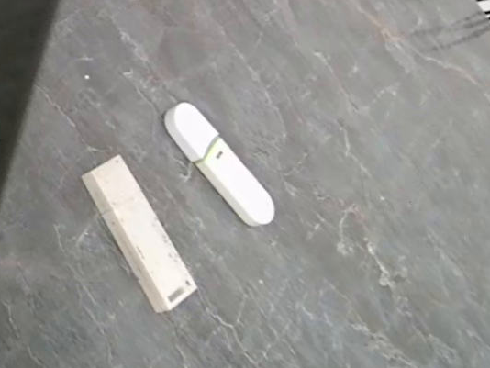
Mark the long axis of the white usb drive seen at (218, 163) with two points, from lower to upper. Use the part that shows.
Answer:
(267, 223) and (172, 108)
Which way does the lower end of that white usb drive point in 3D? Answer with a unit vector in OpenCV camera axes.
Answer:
x=0.58, y=0.75, z=0.32
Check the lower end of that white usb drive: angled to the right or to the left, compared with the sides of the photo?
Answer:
Right
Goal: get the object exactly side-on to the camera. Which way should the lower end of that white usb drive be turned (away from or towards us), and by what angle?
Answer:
Turn it 17 degrees towards us
